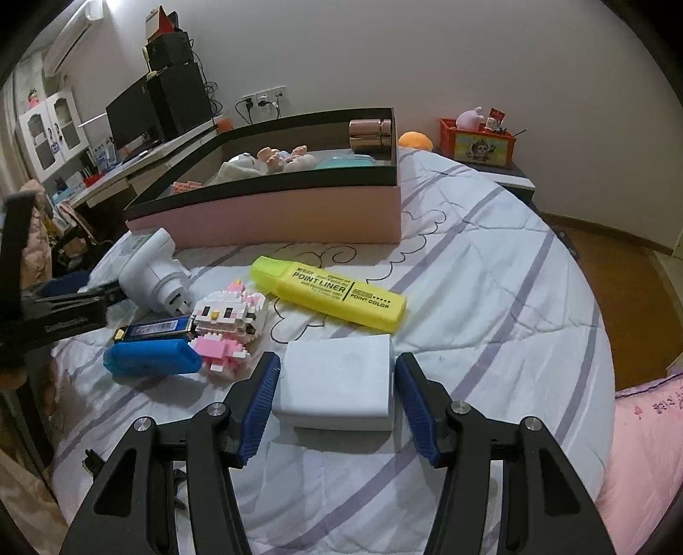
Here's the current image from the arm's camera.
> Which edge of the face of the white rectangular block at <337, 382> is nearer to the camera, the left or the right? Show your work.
Normal (right, down, forward): x=-0.22, y=-0.71, z=-0.67
Result: The right edge
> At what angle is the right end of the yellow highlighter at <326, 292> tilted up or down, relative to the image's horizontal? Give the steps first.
Ends: right <402, 316>; left <250, 268>
Result: 18° down
